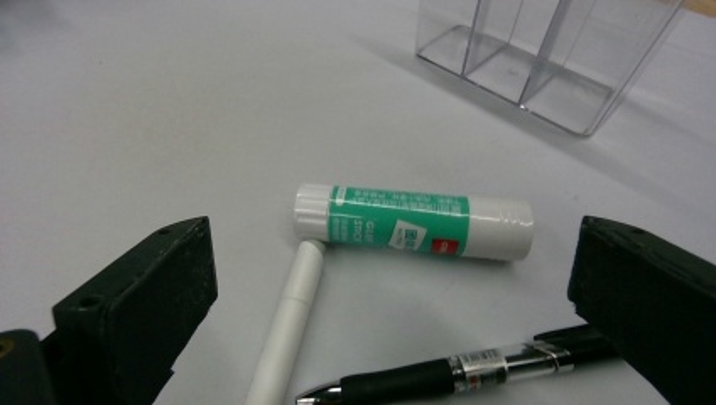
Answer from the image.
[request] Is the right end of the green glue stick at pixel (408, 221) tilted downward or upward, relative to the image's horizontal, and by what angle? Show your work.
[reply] Ends: right (532, 235); left (294, 209)
Result: 6° down
